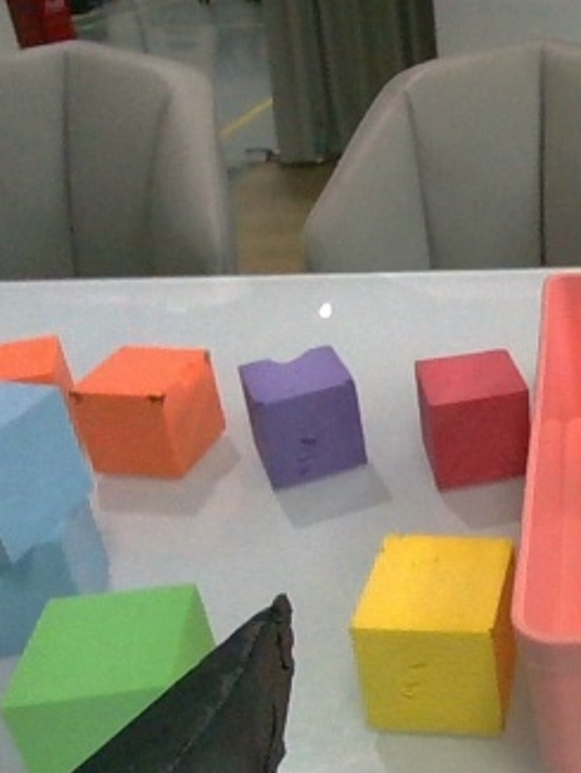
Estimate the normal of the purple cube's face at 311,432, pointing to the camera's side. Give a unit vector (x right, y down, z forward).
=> (0.23, 0.49, -0.84)
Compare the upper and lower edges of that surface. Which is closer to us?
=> the upper edge
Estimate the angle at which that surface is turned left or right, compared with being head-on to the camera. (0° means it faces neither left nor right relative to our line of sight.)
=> 17° right
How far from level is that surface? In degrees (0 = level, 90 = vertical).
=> 85°
